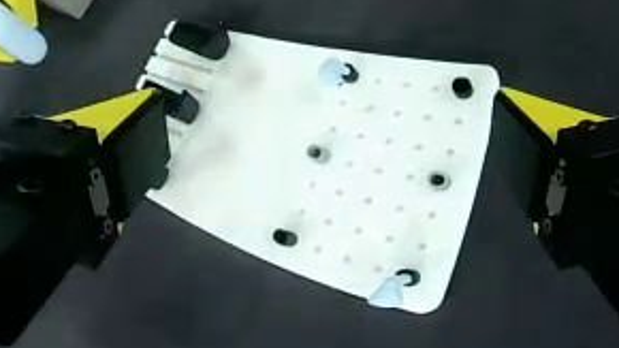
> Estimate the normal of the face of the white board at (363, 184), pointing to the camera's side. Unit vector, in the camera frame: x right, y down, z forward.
x=-0.42, y=-0.24, z=-0.87
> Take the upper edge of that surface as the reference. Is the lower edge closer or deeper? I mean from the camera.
Closer
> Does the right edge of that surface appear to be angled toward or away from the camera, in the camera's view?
Toward
